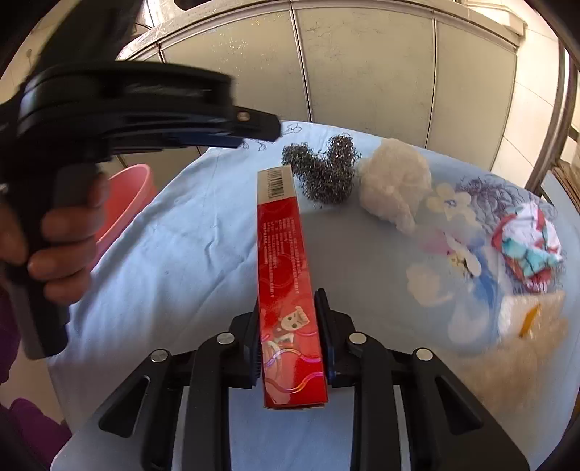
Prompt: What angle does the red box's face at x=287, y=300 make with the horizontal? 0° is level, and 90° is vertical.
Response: 2°

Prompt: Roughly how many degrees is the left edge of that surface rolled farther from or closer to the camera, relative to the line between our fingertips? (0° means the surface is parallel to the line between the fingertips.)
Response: 10° farther

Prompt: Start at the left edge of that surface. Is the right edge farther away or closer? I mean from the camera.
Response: closer

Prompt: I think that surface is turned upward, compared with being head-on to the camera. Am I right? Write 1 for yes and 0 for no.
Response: 1

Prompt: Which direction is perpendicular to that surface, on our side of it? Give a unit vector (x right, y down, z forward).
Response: [-0.17, -0.59, -0.79]

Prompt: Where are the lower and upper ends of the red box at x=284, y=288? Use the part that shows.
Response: x=295, y=408 and x=275, y=166

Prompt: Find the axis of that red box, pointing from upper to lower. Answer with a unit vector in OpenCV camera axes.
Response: [0.08, 0.79, -0.61]

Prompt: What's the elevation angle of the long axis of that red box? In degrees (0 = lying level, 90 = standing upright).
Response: 1°

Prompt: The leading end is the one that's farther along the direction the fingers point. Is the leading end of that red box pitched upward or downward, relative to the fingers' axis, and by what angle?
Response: 39° up

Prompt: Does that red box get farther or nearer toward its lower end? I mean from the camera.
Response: nearer

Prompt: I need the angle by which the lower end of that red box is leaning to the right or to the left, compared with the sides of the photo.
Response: 5° right

